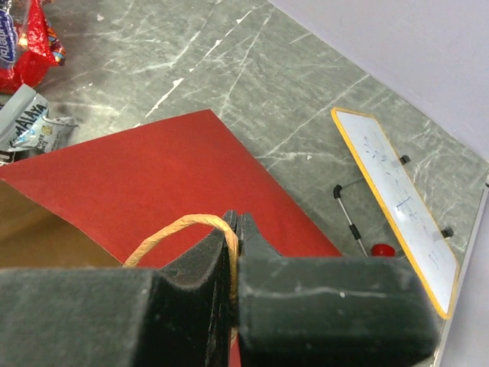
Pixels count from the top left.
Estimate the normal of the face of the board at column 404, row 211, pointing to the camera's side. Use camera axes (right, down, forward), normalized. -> [0.67, -0.43, -0.60]
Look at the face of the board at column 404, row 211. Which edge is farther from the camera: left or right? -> The right edge
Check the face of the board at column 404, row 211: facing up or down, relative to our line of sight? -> Up
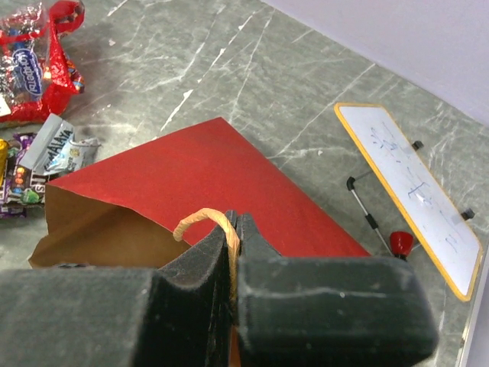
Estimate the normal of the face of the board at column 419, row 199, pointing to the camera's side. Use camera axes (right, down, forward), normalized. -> [0.58, -0.49, -0.65]
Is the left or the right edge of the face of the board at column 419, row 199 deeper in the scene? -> The right edge
